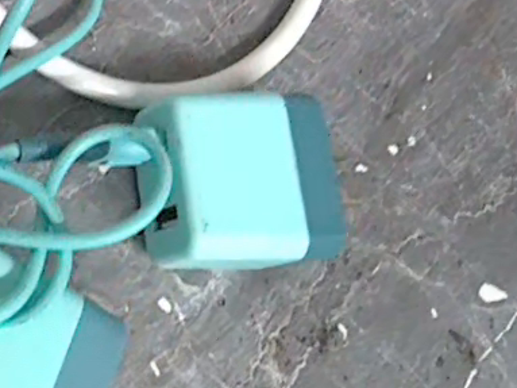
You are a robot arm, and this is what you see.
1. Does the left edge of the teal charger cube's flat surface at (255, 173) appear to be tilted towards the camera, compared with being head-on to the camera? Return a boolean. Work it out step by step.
Normal (right, down, forward): (0.54, -0.20, -0.82)
Result: True
